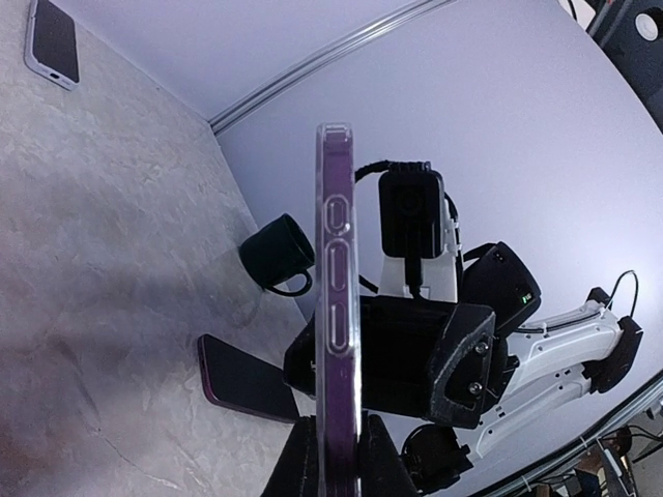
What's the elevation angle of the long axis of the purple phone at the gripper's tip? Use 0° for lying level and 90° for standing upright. 26 degrees.
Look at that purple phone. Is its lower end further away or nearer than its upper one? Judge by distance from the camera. Nearer.
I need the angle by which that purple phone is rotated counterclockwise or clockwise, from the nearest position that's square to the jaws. CW by 1 degree.
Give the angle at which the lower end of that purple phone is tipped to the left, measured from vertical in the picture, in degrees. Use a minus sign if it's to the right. 0
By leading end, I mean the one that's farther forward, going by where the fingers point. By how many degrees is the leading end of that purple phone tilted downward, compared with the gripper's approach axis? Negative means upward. -47
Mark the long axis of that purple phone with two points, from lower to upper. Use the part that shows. (339, 496) and (337, 124)
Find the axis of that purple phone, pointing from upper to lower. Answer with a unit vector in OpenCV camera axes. (0.00, 0.95, -0.30)
